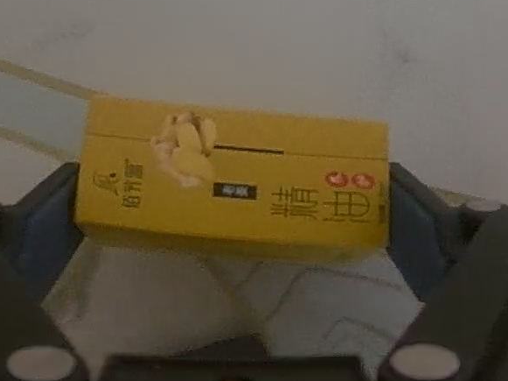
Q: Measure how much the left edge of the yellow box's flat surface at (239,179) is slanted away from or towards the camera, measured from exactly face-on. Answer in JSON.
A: {"direction": "towards", "degrees": 4}
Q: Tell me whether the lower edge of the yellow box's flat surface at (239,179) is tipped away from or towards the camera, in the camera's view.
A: Towards.
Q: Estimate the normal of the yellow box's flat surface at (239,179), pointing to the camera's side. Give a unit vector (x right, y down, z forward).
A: x=0.09, y=-0.23, z=-0.97
